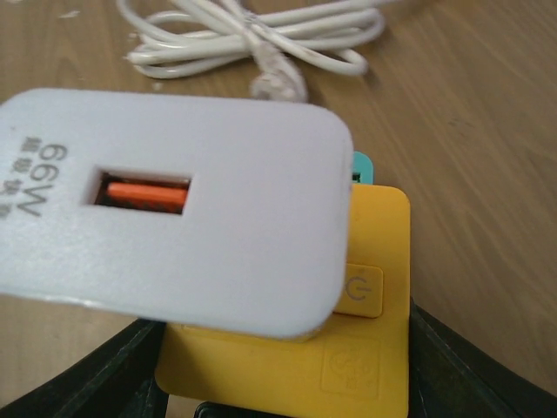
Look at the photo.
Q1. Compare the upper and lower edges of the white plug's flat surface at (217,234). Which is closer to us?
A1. lower

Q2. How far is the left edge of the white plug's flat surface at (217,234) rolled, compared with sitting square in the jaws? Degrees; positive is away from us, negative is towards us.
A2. 2

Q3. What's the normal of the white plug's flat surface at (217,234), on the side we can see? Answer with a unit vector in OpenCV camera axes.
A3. [-0.04, -0.33, -0.94]

